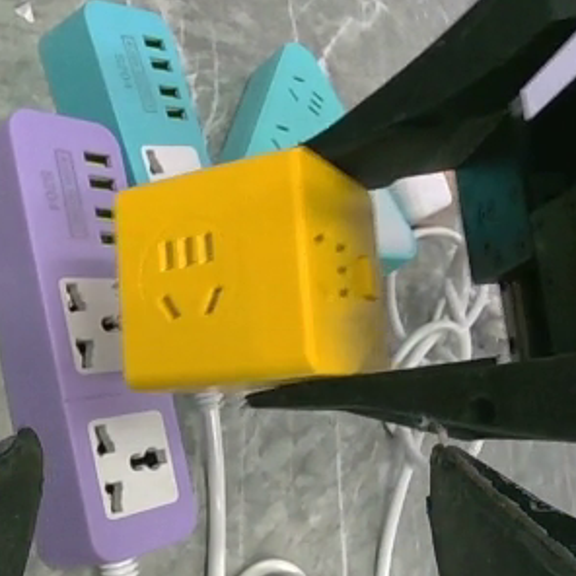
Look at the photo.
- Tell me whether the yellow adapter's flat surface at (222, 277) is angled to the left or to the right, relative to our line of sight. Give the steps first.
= Normal (right, down, forward): (-0.43, -0.10, -0.90)
Result: left
